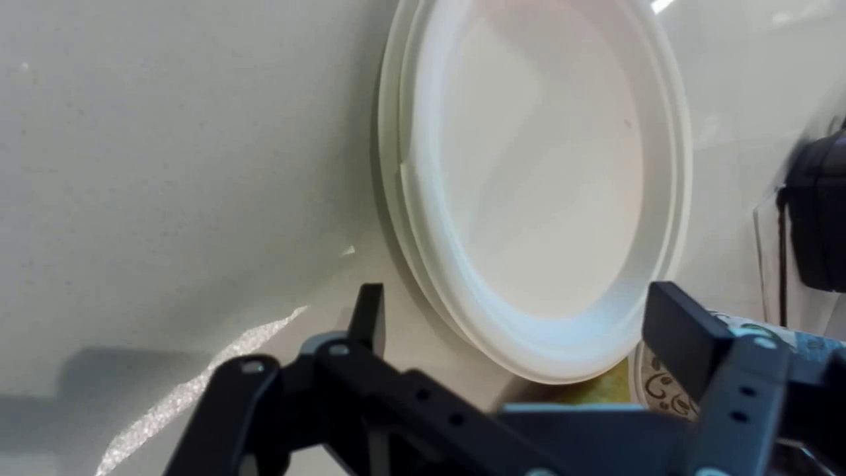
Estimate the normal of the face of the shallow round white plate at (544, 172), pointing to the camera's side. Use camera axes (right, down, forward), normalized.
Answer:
x=0.58, y=0.02, z=-0.81
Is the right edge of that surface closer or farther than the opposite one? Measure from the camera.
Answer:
Farther.
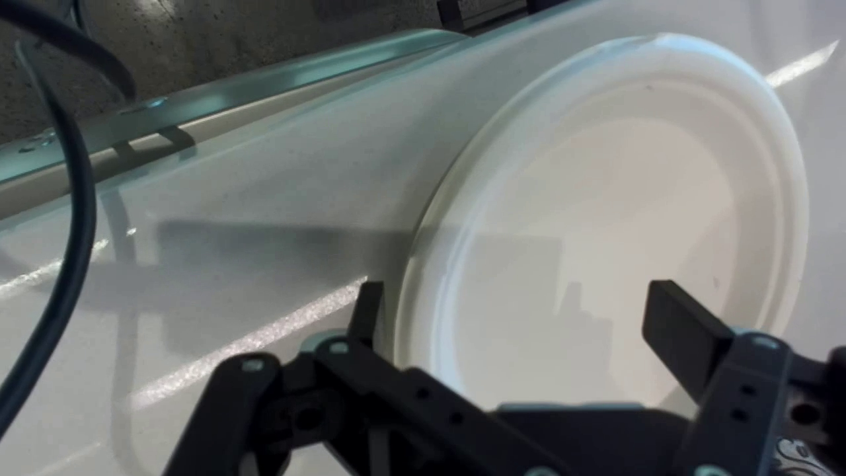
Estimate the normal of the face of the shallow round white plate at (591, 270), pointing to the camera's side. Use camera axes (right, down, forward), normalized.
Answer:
x=0.37, y=0.26, z=-0.89
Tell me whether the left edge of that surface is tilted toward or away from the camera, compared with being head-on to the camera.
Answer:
Toward.
